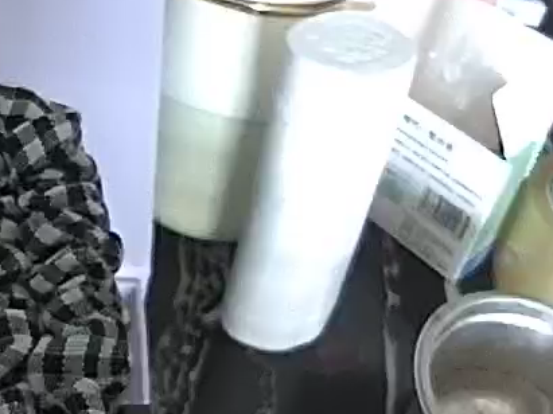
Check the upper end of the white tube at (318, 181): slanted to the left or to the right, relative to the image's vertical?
Right.
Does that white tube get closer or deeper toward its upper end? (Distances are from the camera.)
Closer.
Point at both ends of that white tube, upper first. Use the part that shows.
(364, 7) and (265, 353)
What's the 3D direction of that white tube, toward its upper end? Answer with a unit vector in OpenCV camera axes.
[0.21, -0.78, -0.58]
